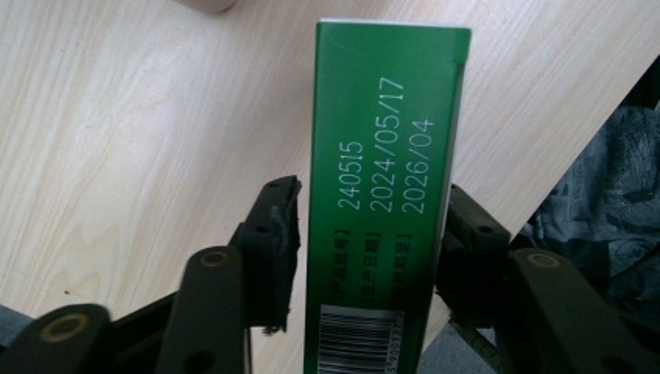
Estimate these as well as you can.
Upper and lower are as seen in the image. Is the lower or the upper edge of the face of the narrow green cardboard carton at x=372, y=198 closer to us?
Upper.
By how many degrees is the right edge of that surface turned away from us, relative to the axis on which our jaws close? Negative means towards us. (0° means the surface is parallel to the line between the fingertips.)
-5
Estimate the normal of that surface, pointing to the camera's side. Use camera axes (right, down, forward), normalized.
x=-0.08, y=0.28, z=-0.96
